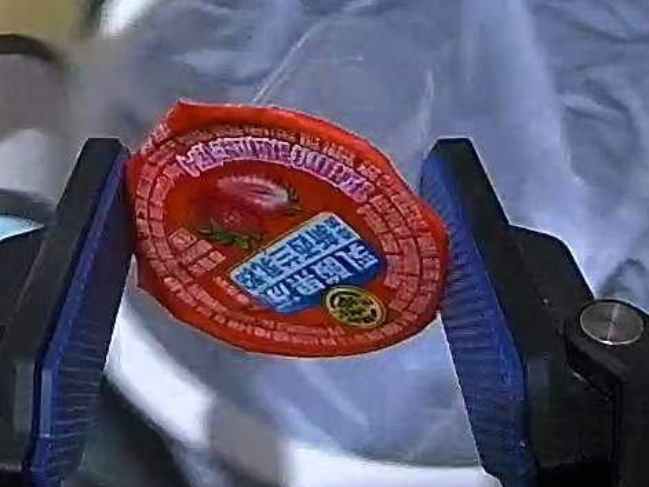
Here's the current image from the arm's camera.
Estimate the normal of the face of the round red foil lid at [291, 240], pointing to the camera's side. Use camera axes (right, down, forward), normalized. x=-0.15, y=0.65, z=-0.74
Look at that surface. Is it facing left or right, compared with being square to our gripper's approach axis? left
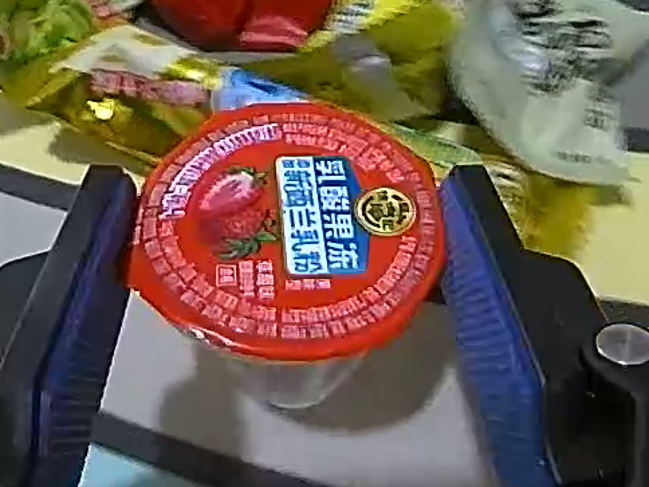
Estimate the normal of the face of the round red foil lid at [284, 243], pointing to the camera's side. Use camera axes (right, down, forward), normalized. x=0.07, y=-0.52, z=-0.85
